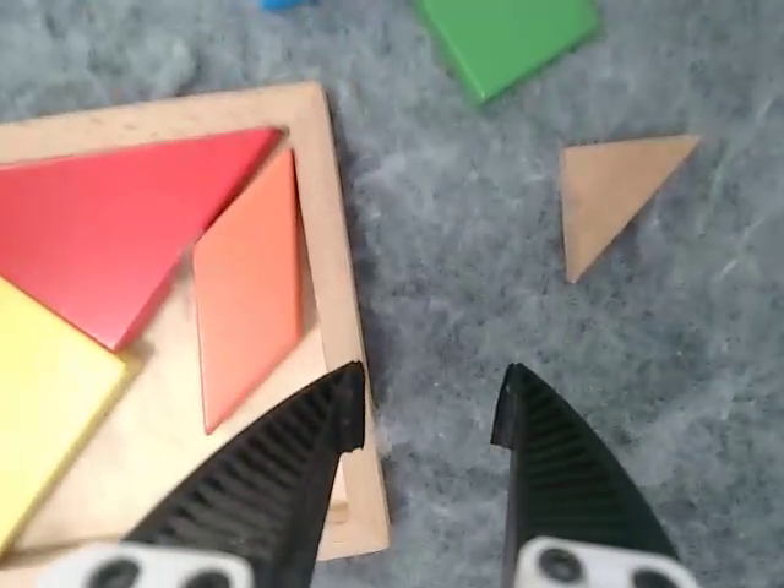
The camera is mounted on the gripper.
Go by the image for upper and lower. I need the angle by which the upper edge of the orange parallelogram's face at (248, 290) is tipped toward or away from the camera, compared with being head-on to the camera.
6° toward the camera
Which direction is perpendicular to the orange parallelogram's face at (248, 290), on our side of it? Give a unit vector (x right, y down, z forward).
(-0.01, 0.10, -0.99)
